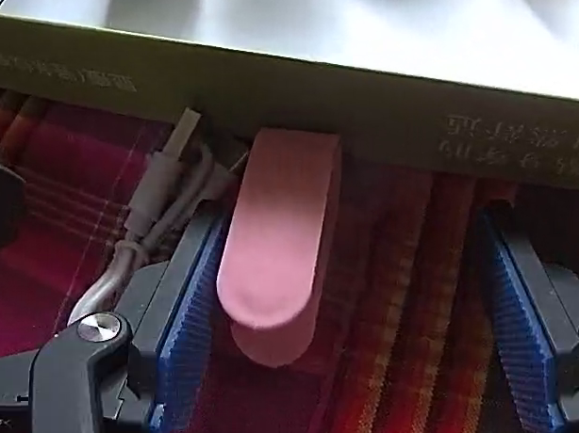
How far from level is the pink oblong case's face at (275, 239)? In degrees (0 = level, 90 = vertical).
13°.
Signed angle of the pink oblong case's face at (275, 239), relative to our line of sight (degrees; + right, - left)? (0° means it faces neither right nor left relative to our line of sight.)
-4
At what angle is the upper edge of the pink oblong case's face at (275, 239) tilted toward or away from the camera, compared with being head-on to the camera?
Away by 33°.
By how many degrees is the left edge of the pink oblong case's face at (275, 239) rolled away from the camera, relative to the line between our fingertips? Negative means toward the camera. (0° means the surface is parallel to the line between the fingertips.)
-2
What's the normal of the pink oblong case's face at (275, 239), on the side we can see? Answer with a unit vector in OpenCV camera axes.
x=-0.04, y=-0.58, z=-0.82
